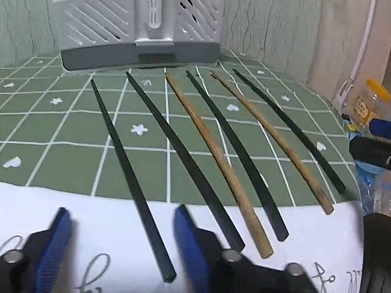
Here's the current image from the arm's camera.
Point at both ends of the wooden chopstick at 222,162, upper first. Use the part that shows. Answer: 165,74 and 268,256
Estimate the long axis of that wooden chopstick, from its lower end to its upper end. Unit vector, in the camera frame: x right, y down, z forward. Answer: x=-0.34, y=-0.64, z=0.69
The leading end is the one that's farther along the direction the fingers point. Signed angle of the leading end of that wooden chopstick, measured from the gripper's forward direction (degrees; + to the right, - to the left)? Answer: -6
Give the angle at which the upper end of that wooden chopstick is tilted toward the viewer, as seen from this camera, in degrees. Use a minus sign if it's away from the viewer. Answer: -47
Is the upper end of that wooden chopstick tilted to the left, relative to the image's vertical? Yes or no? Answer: Yes.
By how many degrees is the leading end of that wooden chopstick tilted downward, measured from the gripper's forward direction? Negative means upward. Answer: -27
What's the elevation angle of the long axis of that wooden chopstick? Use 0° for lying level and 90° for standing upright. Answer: 0 deg.
